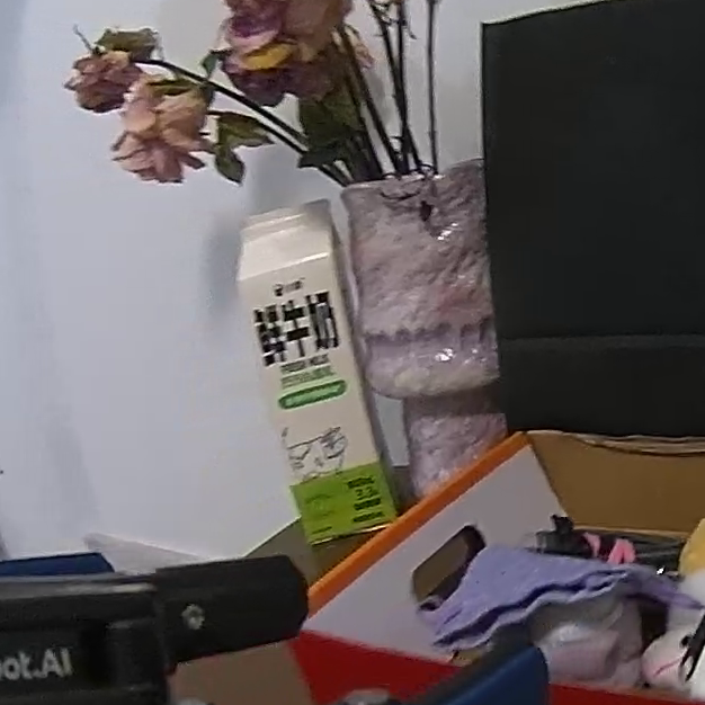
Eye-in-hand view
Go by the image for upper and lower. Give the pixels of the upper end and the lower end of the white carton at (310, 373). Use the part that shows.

(280, 209) and (354, 534)

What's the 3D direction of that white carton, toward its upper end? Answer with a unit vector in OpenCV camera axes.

x=-0.23, y=-0.96, z=-0.15

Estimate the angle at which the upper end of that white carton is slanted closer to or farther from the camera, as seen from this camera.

Closer by 9 degrees

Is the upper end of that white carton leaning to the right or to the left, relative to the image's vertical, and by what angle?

Left by 13 degrees

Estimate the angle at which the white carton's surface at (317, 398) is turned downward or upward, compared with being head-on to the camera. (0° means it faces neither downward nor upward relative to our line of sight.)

Down by 14 degrees

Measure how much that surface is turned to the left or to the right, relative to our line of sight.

Left by 7 degrees

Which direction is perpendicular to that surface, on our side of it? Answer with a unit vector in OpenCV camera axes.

x=-0.09, y=0.18, z=-0.98

